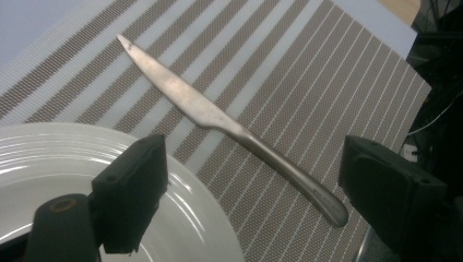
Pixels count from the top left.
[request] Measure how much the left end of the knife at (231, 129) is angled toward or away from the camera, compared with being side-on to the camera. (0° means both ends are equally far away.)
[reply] 3° toward the camera
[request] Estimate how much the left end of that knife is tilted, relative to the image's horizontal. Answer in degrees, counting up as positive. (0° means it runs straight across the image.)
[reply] 36
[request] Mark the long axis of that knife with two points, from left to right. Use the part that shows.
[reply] (112, 41) and (351, 217)
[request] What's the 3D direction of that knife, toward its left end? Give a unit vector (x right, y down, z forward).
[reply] (-0.80, -0.59, -0.04)
